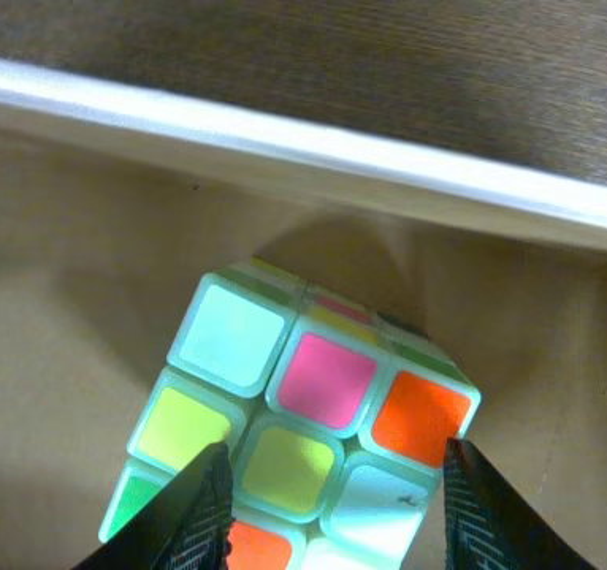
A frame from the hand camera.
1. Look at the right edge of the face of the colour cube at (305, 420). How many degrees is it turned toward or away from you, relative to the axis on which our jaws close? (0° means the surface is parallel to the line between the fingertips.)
3 deg away from me.
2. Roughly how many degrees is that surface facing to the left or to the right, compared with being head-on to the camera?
1 deg to the right.
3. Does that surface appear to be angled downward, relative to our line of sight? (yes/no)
Yes.
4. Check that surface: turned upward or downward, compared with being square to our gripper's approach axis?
Upward.
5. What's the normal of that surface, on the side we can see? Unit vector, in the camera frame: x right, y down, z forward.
(0.00, 0.08, -1.00)
